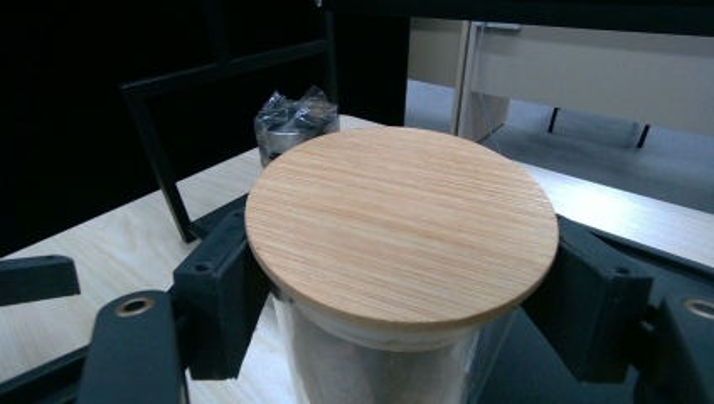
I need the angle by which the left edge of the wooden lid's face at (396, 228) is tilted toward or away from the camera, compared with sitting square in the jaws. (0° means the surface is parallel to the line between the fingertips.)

1° toward

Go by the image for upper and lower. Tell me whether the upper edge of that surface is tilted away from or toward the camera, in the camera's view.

away

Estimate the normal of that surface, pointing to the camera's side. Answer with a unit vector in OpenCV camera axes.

x=0.03, y=-0.77, z=-0.63

